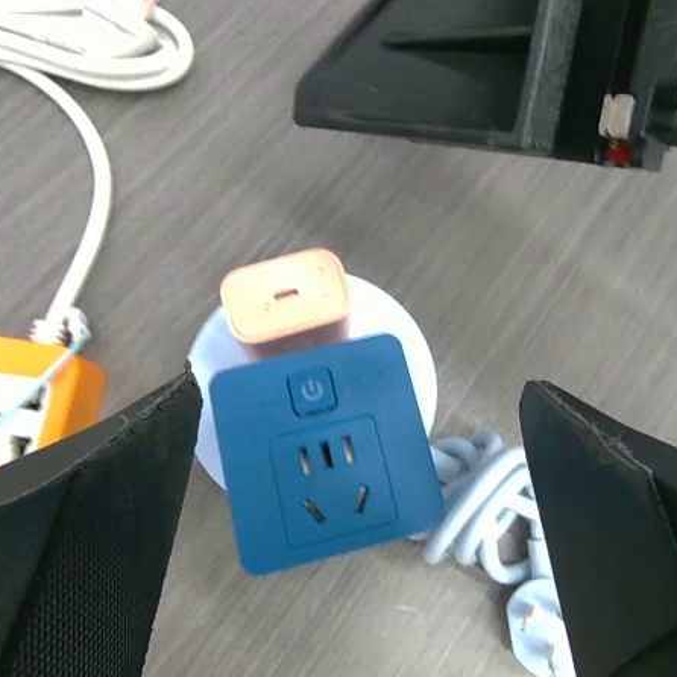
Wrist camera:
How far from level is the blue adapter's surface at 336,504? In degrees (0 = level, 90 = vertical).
3 degrees

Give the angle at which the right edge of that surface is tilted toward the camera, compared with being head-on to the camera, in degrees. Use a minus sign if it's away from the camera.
-2

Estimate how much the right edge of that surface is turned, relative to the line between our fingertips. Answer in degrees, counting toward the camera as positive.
-5

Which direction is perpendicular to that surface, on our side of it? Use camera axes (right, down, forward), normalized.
x=0.03, y=-0.22, z=-0.97

